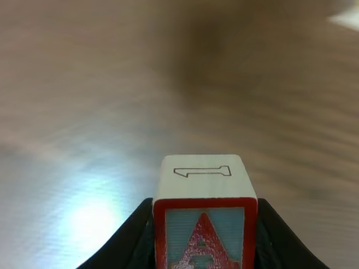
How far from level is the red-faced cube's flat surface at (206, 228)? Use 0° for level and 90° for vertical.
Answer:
3 degrees
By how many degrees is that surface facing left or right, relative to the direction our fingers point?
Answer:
right by 5 degrees
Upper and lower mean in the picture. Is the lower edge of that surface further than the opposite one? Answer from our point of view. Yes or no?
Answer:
yes
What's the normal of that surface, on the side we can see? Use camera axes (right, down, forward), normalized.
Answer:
[0.00, 0.17, -0.99]
